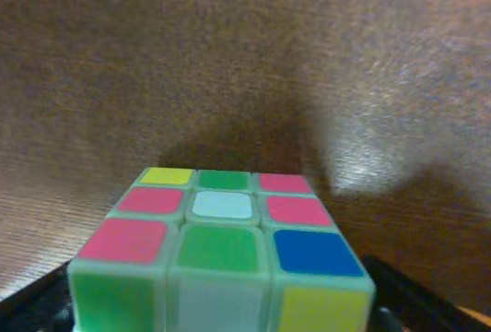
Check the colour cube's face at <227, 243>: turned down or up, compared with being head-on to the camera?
Up.

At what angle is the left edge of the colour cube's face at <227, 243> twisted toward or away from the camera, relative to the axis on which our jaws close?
2 degrees toward.

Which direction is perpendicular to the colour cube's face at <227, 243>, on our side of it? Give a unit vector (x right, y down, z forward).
[0.08, -0.93, -0.36]

